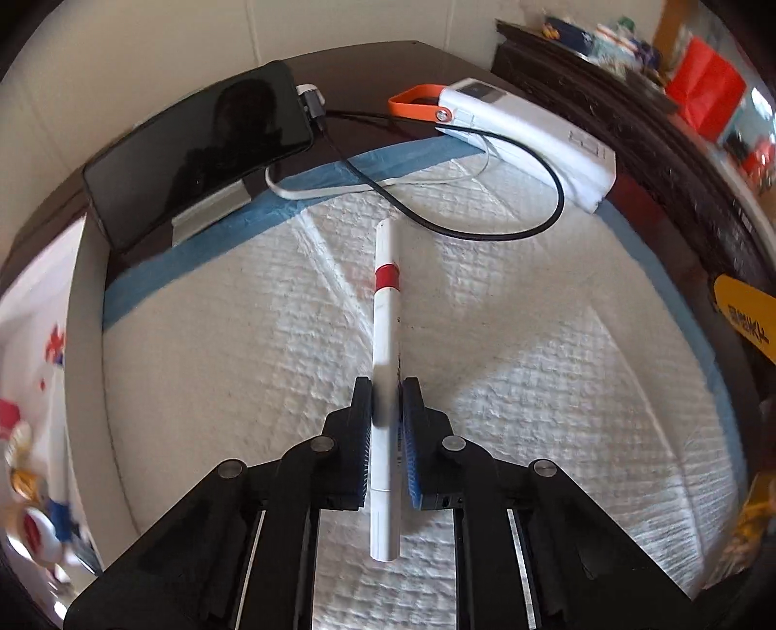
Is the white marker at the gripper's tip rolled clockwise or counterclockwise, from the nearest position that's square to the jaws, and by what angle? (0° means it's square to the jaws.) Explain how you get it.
Ends: upper (387, 218); lower (383, 560)
Axis, lower to upper (right, down, forward): (0.01, -0.91, 0.41)
Fingers: (-0.02, -0.26, 0.97)
Result: Clockwise by 1 degree.

